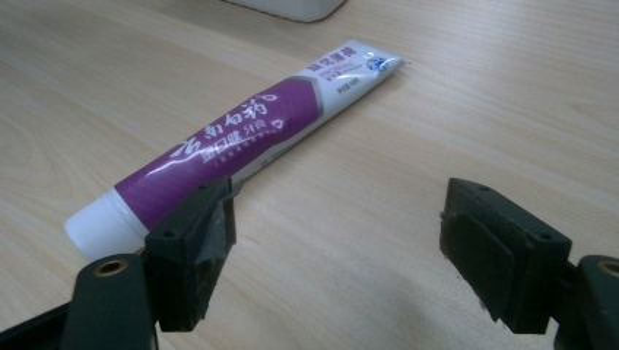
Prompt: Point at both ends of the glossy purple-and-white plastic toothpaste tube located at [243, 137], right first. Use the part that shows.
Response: [393, 45] and [73, 242]

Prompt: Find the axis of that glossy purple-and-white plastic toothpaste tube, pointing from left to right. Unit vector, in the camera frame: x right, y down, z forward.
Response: x=0.73, y=-0.55, z=0.41

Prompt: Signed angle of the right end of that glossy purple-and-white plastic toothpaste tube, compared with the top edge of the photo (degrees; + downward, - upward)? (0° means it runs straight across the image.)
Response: -31

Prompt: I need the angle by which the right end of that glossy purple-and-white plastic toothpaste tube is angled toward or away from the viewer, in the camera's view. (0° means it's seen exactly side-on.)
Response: 24° away

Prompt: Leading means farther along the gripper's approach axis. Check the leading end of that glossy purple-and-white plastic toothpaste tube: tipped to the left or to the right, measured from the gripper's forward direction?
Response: right

